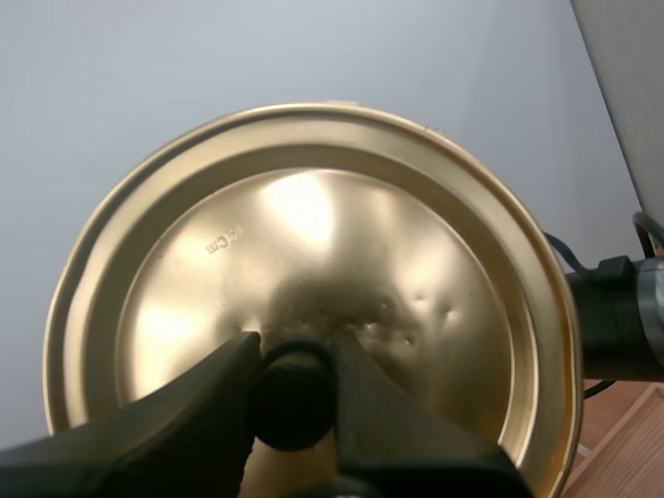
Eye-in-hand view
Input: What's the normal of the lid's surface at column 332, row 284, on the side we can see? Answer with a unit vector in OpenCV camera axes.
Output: [-0.09, 0.01, -1.00]
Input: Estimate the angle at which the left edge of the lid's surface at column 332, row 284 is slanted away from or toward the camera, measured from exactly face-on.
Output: 5° away
